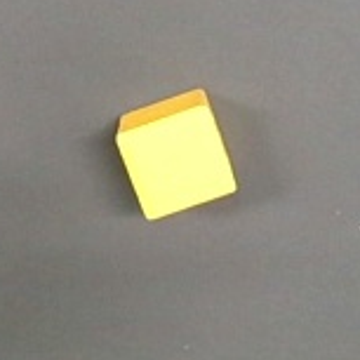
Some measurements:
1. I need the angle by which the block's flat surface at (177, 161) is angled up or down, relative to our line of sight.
10 degrees down
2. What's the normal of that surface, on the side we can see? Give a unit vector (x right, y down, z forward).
(0.08, 0.20, -0.98)
